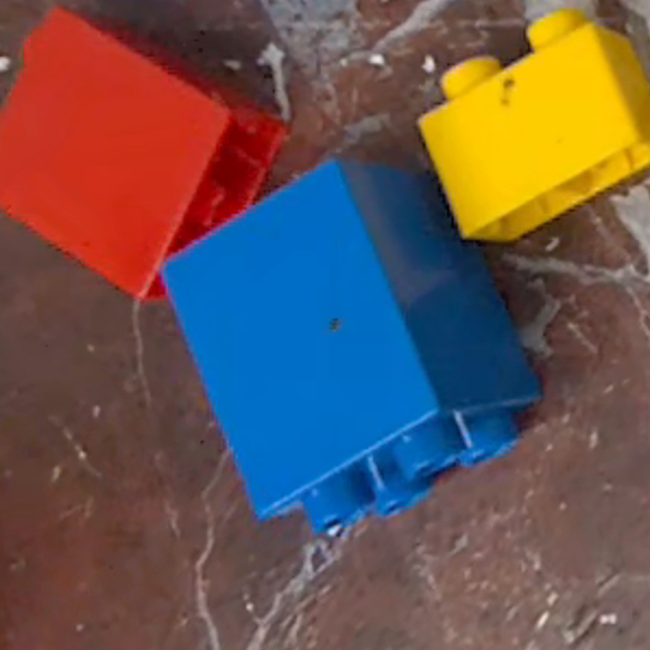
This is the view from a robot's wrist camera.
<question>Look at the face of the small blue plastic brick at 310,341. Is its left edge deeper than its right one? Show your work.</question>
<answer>Normal (right, down, forward): (-0.56, 0.01, -0.83)
Result: yes</answer>
